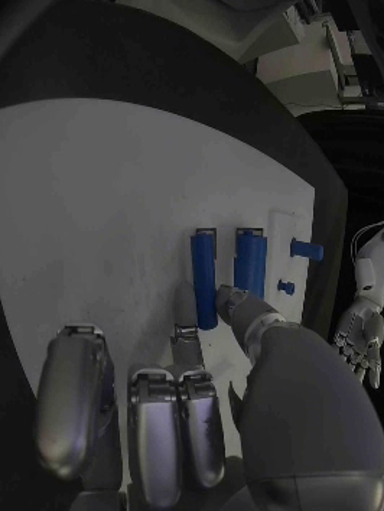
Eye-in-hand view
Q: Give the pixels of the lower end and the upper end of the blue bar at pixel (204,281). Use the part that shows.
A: (206,330) and (202,232)
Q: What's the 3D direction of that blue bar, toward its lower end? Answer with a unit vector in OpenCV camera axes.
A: [0.07, 0.99, 0.12]
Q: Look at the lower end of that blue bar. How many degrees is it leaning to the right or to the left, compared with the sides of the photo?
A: right by 2°
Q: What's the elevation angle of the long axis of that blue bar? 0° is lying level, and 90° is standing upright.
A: 1°
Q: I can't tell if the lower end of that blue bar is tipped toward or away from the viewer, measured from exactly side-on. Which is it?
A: away
